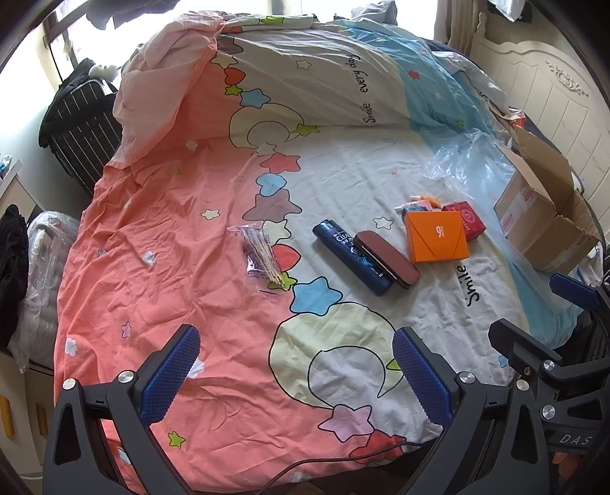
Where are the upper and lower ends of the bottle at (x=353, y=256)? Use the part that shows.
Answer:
(x=318, y=222) and (x=386, y=291)
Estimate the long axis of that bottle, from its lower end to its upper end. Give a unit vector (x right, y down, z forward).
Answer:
(-0.61, -0.67, 0.42)
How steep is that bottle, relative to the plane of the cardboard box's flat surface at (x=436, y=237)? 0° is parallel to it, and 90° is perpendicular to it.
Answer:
11°
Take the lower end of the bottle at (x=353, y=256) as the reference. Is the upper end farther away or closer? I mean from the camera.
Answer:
farther away
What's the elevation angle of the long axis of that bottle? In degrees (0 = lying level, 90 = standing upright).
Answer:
0°
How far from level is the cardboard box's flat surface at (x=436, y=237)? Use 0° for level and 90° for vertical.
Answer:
19°
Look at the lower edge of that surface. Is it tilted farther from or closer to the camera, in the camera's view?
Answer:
closer
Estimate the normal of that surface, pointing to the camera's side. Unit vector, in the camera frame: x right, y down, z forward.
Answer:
(-0.09, -0.24, -0.97)
